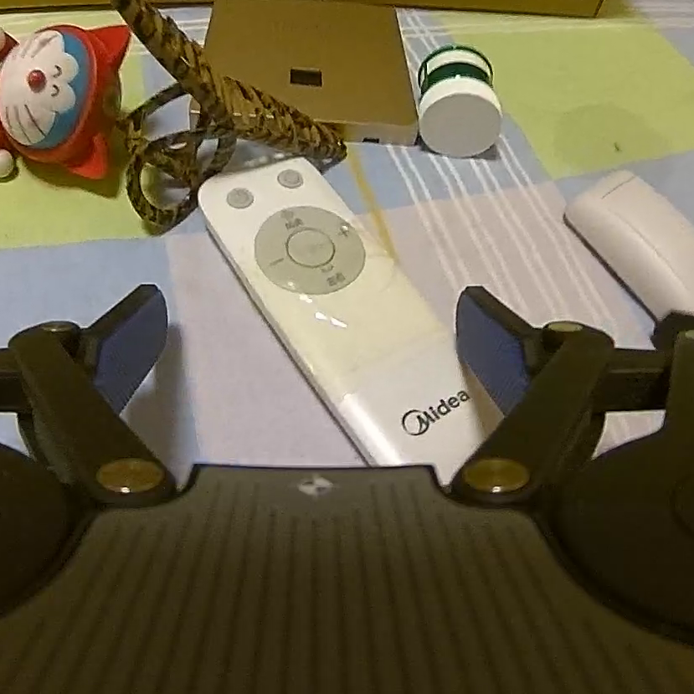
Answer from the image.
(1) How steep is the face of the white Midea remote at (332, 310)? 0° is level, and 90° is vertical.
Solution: 5°
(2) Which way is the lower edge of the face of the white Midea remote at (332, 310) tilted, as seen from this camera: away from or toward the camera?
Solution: Toward
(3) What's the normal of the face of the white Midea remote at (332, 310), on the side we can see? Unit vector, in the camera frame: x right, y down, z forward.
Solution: [0.06, -0.42, -0.90]
